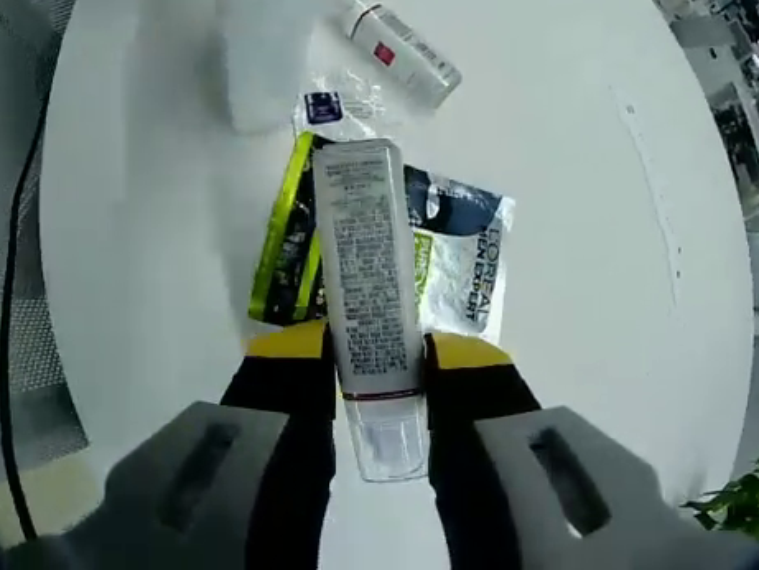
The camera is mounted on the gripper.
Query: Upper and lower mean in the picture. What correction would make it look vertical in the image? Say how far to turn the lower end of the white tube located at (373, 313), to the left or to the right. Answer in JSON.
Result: {"turn": "left", "degrees": 5}
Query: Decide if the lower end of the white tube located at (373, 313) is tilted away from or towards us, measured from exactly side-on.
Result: Away.
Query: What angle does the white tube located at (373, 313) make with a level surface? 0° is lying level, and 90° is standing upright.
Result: 8°.
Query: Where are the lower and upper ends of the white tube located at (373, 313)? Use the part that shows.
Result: (390, 480) and (359, 141)
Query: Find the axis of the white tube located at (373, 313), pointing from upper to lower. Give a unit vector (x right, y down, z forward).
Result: [0.08, 0.99, 0.15]
